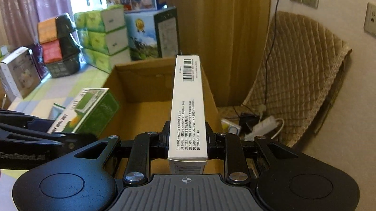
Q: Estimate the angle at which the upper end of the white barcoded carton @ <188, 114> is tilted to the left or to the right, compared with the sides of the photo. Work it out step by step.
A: Ends: upper <186, 55>; lower <190, 174>
Result: 2° to the left
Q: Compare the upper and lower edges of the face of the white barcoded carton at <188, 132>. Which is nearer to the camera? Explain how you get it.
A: Normal (right, down, forward): (-0.05, -0.76, -0.65)
Result: The lower edge
